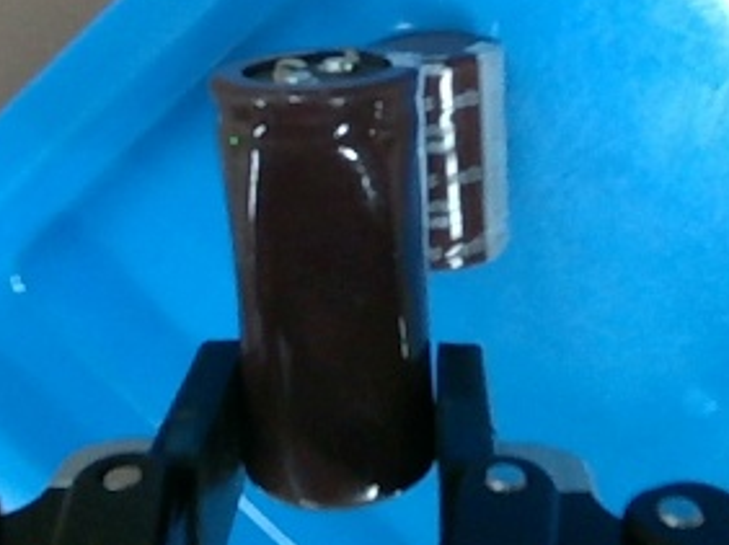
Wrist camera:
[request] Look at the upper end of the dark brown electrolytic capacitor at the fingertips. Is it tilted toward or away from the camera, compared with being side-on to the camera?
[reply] toward
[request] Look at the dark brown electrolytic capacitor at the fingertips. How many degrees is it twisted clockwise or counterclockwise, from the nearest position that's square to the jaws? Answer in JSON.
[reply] {"direction": "counterclockwise", "degrees": 2}
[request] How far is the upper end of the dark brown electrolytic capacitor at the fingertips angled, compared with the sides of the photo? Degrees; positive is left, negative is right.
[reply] 4
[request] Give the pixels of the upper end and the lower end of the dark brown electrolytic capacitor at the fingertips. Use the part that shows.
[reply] (x=312, y=52) and (x=343, y=506)
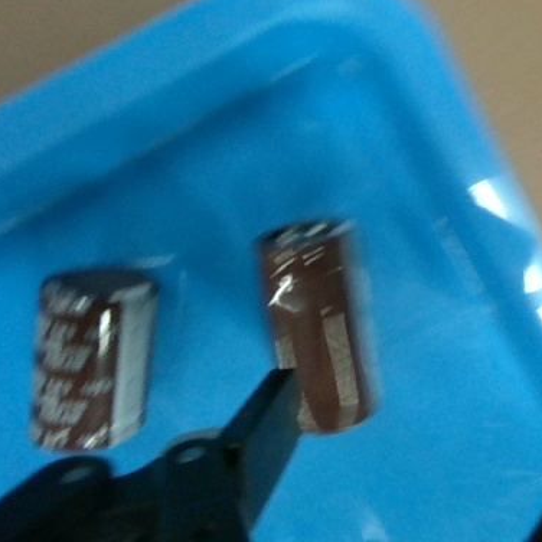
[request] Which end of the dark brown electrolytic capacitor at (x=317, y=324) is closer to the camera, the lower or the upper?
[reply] upper
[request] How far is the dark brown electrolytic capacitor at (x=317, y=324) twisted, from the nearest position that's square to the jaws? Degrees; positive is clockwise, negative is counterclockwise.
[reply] -11
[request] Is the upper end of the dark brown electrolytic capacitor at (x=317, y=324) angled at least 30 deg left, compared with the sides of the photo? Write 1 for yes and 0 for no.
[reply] 0
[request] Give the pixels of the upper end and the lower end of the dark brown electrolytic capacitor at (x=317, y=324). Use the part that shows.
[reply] (x=292, y=225) and (x=344, y=428)
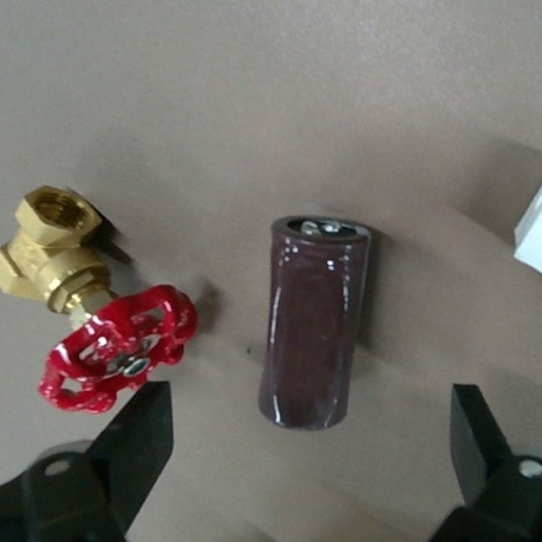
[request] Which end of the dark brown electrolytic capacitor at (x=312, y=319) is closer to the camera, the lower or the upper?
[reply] upper
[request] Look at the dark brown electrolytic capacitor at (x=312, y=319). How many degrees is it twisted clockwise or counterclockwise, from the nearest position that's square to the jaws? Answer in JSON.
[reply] {"direction": "clockwise", "degrees": 6}
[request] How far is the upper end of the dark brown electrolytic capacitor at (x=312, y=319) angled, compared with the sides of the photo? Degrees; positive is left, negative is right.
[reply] -4
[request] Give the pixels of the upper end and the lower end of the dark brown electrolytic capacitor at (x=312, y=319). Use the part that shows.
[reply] (x=319, y=217) and (x=303, y=429)
